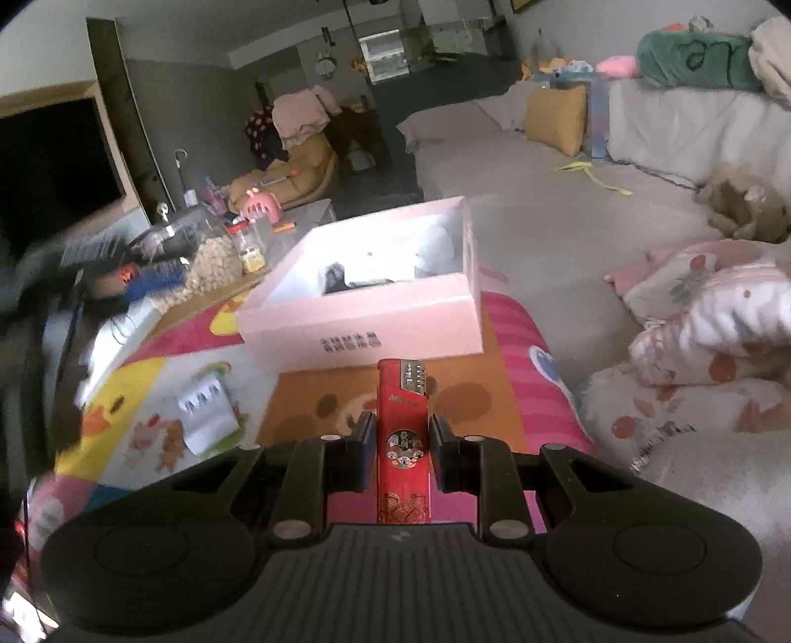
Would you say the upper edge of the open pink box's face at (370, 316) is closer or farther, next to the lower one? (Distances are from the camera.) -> closer
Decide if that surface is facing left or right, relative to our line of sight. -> left
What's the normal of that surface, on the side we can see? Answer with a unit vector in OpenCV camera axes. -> (-0.18, 0.52, -0.83)
